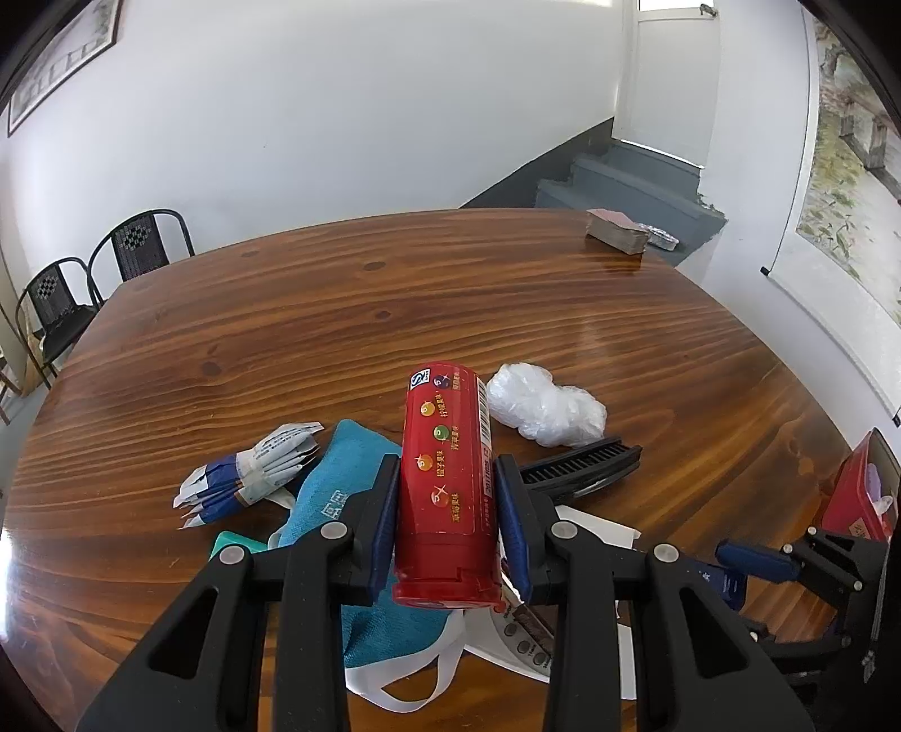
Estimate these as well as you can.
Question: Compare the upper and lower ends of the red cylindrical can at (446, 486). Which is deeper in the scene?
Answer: the upper end

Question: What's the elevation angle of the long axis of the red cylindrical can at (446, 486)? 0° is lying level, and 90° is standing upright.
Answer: 7 degrees

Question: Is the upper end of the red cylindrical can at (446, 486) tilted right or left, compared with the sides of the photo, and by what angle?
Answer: right by 1 degree

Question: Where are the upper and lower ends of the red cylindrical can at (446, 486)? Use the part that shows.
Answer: (447, 362) and (445, 608)

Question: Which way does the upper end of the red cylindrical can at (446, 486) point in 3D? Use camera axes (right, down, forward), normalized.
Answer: [0.00, -0.76, 0.65]

